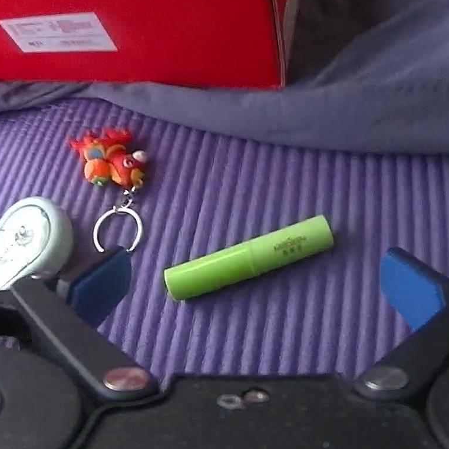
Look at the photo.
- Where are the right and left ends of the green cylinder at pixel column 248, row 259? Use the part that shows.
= column 330, row 229 and column 166, row 286
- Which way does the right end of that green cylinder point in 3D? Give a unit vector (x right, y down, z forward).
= [0.94, -0.33, -0.08]
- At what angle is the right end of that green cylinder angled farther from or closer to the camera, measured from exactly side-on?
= 3° closer to the camera.
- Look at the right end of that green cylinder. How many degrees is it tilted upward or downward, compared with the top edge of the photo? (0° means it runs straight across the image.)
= 19° upward.
